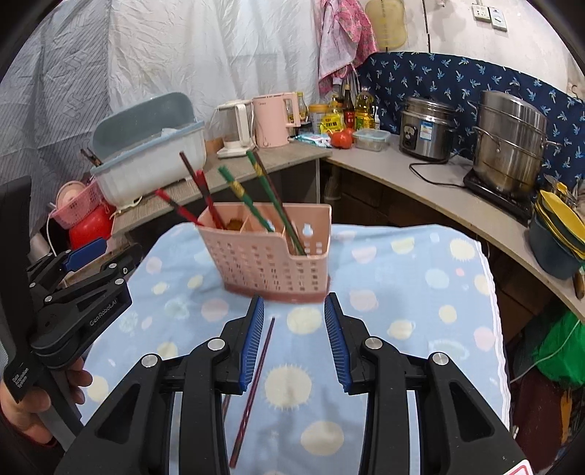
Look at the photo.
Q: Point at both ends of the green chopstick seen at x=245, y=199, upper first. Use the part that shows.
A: x=220, y=166 and x=271, y=233
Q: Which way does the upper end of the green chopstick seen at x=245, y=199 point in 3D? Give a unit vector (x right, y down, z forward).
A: x=-0.48, y=-0.67, z=-0.57
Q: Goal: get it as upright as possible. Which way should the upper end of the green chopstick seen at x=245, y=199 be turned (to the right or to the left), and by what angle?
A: Turn it 22° to the right
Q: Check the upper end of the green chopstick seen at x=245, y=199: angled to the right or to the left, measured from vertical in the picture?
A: To the left
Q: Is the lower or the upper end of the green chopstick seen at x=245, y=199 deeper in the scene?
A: The lower end
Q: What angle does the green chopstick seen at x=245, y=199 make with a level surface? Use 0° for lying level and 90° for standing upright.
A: 67°
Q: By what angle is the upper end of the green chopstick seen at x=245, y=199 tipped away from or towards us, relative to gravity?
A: 6° away from us
